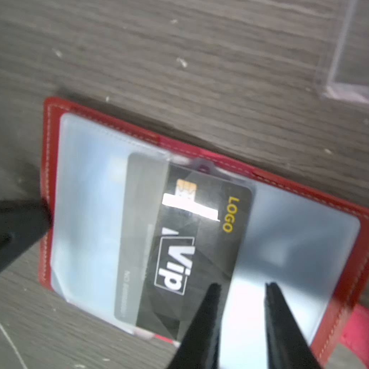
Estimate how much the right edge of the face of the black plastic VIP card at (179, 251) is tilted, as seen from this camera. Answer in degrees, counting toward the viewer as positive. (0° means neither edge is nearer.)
27
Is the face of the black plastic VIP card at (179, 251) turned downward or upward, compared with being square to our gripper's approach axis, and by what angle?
Upward by 15 degrees.
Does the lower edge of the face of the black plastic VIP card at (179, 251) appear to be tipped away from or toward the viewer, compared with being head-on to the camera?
Away from the viewer.
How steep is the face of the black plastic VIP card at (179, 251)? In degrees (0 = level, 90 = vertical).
2 degrees.
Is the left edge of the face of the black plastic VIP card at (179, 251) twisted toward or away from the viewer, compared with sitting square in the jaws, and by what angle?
Away from the viewer by 10 degrees.
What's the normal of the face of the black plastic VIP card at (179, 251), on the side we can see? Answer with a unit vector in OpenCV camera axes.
(-0.40, 0.30, -0.87)
